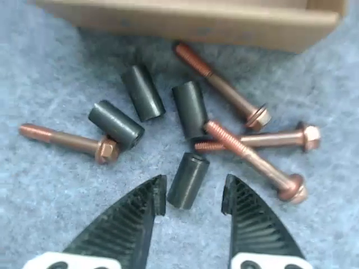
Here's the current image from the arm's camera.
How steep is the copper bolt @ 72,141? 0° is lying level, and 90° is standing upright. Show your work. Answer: Ends: right 119,154; left 19,127
Axis, left to right (right, down, forward): (0.94, 0.23, -0.25)
Up: (-0.16, 0.07, -0.99)
Result: 7°.
